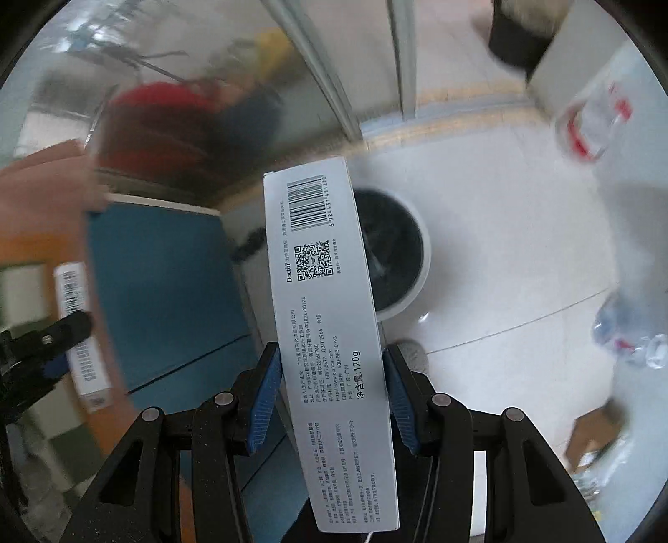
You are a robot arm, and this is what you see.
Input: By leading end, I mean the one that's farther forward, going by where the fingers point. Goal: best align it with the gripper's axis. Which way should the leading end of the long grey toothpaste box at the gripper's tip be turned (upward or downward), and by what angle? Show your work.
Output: Ends: upper column 301, row 161; lower column 359, row 537
Axis, lower to upper (right, down, forward): x=-0.15, y=-0.95, z=0.27
Fingers: x=-0.01, y=-0.21, z=0.98
Result: Turn it down by 62 degrees.
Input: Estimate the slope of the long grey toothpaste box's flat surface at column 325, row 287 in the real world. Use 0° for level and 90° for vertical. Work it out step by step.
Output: Normal (right, down, forward): x=-0.04, y=-0.31, z=-0.95
Up: x=-0.23, y=0.06, z=-0.97
Result: 24 degrees.
